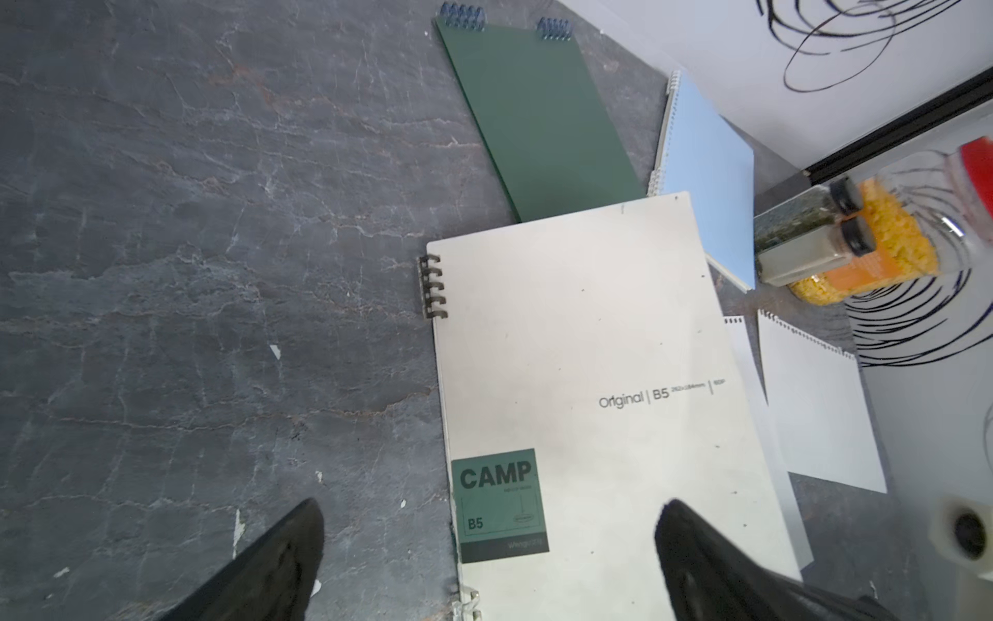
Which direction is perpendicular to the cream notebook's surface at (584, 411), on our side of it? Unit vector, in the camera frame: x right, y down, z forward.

(-0.05, -0.22, -0.97)

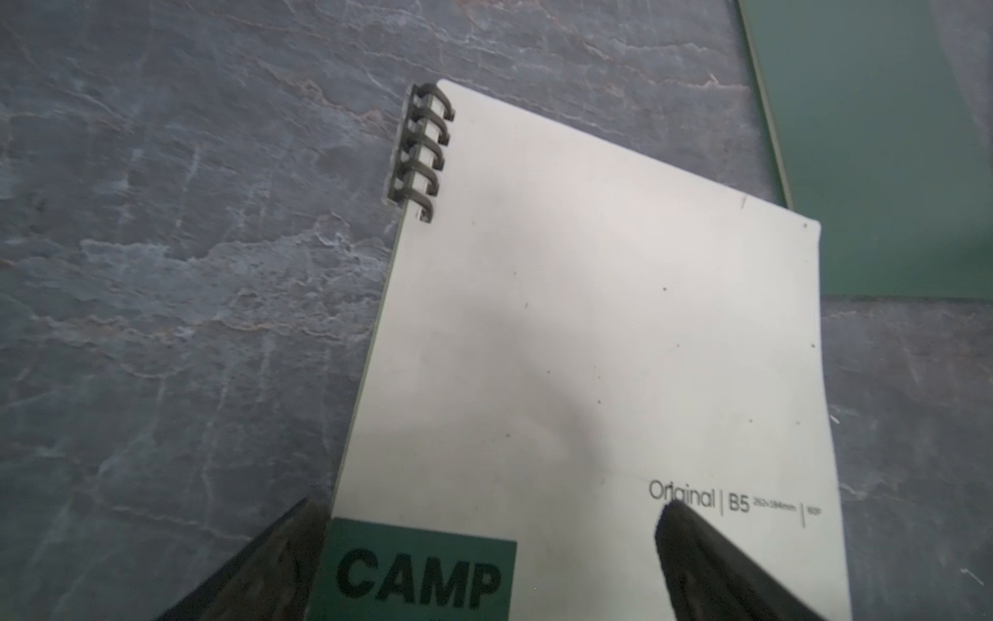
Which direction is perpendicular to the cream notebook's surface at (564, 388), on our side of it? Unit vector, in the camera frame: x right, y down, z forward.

(0.26, -0.23, -0.94)

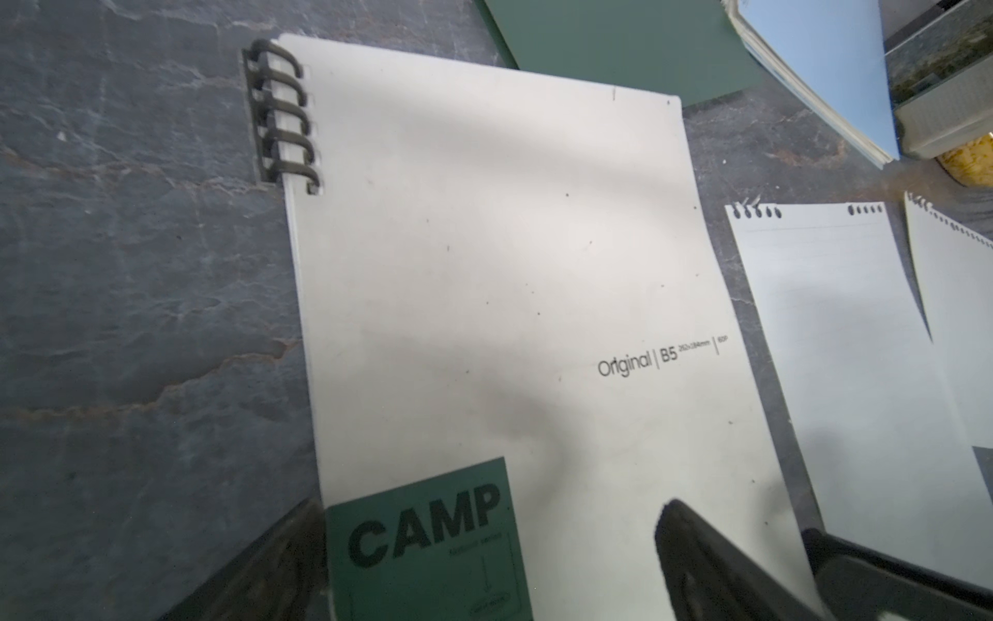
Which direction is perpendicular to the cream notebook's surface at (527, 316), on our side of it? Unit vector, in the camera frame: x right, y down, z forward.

(0.36, -0.25, -0.90)

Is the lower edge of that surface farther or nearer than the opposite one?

Nearer

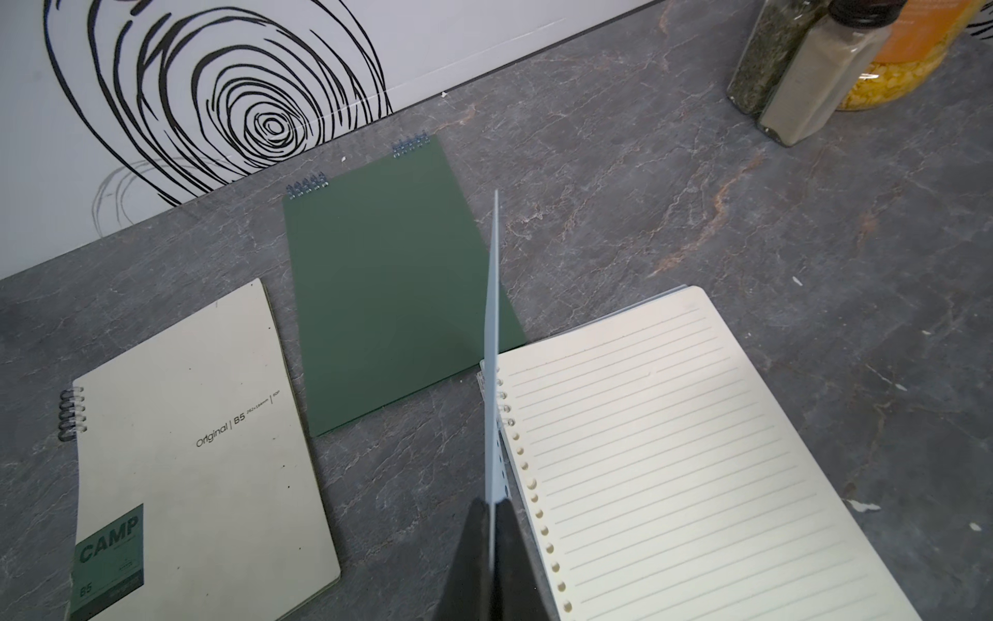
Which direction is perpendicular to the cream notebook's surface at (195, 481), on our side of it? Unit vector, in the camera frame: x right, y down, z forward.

(-0.13, -0.44, -0.89)

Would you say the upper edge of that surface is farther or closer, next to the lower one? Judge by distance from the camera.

Farther

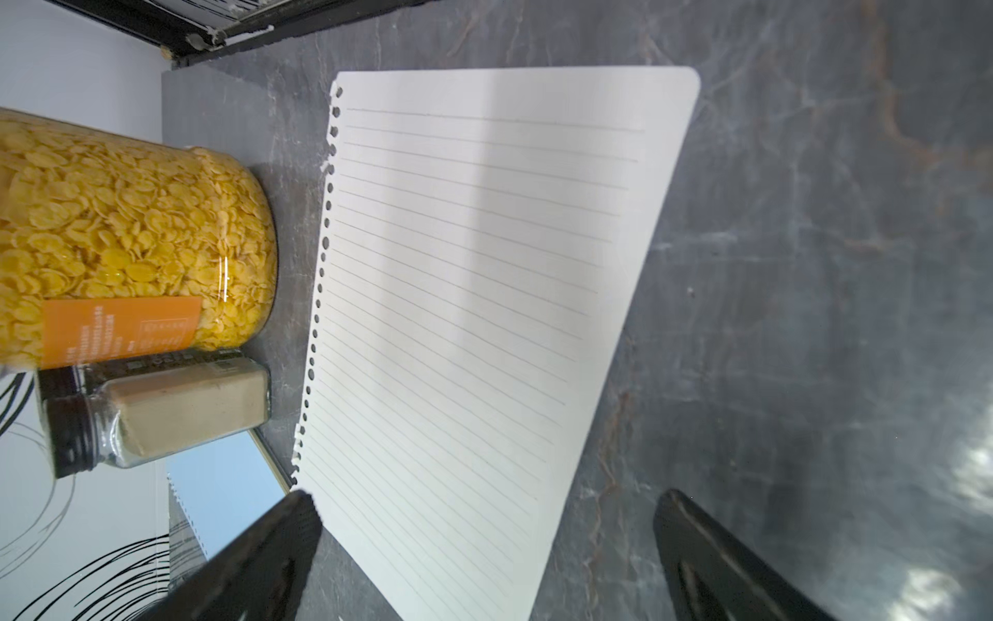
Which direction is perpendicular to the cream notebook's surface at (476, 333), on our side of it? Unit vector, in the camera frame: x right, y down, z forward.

(-0.55, 0.08, -0.83)

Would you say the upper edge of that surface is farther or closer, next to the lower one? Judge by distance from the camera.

Closer

